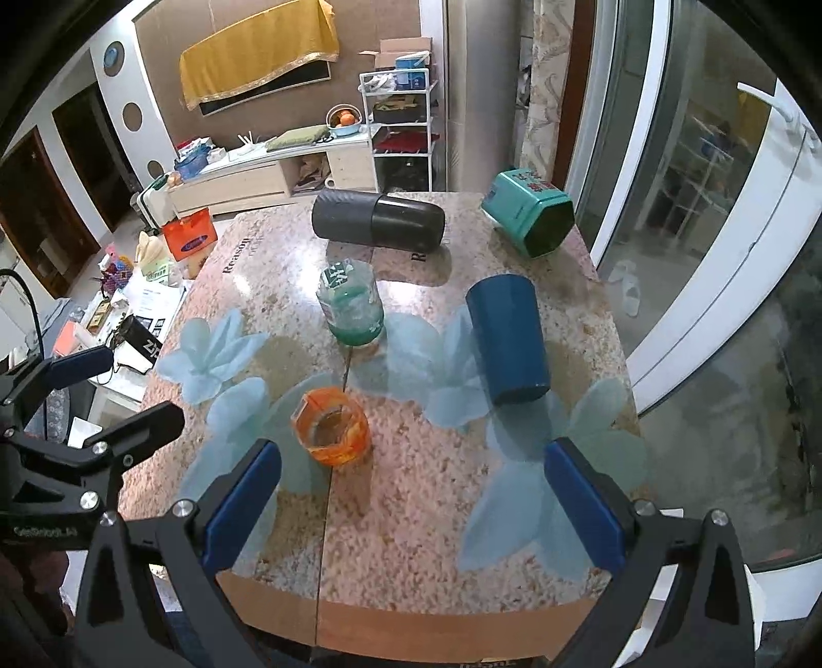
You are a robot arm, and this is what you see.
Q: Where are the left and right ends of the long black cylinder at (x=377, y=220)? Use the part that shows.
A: (x=311, y=210) and (x=443, y=235)
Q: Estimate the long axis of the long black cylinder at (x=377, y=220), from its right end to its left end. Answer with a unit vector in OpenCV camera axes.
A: (-0.96, -0.27, 0.11)
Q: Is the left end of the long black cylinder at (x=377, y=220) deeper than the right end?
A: yes
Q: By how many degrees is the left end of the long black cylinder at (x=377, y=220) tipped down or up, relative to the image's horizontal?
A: up by 11 deg
